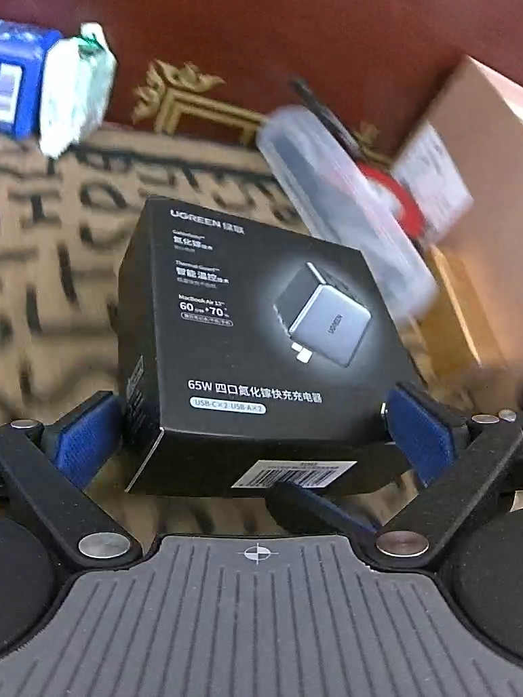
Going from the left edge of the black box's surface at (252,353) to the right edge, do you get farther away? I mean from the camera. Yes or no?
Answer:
yes
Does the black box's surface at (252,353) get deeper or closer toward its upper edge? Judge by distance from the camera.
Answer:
deeper
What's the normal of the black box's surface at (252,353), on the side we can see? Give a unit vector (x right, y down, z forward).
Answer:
x=0.44, y=-0.48, z=-0.76
